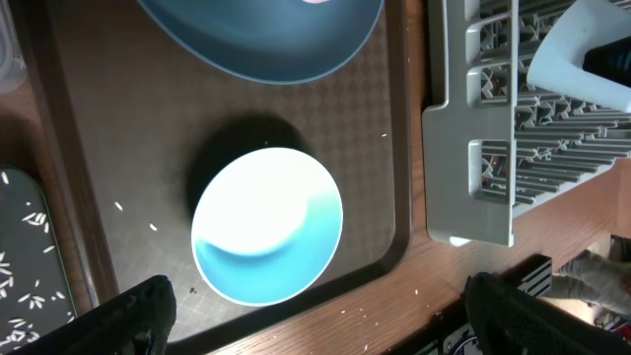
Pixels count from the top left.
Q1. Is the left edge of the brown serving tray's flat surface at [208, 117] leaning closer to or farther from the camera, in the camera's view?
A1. Closer.

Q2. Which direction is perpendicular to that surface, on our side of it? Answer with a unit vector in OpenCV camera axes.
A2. [0.51, 0.13, -0.85]

